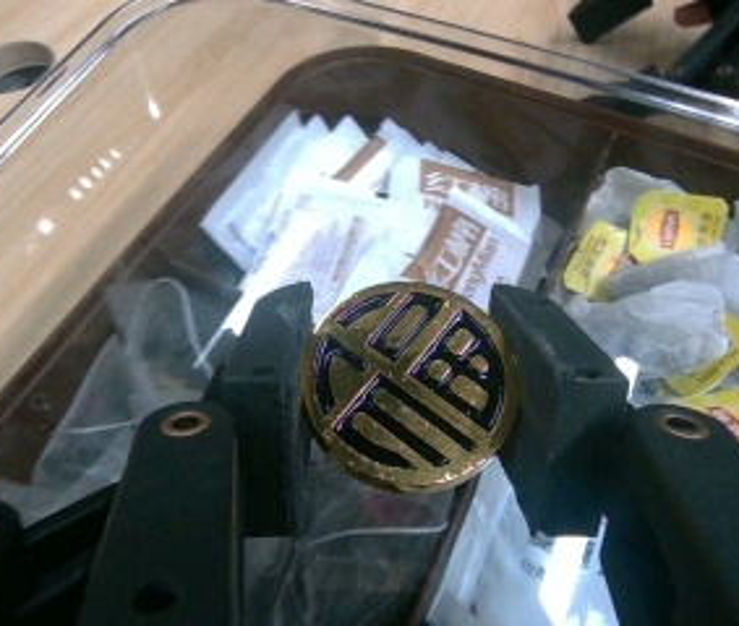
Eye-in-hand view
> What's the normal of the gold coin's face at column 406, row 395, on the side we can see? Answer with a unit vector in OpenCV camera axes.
(-0.05, -0.49, -0.87)
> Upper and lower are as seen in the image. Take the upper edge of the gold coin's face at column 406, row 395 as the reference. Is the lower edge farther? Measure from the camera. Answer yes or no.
no
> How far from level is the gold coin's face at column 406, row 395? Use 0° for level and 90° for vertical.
4 degrees
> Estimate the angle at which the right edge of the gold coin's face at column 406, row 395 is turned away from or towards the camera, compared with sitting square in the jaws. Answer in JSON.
{"direction": "towards", "degrees": 5}
